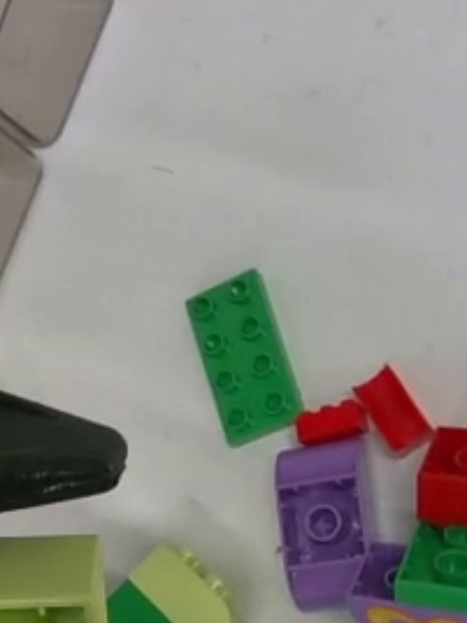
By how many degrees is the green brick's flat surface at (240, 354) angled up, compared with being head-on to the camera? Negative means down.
14

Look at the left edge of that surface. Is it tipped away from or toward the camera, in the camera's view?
away

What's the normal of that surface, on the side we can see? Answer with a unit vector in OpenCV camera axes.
(-0.34, -0.27, -0.90)

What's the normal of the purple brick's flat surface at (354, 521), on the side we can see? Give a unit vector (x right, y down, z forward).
(-0.39, -0.25, -0.88)

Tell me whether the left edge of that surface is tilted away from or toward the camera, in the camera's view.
away

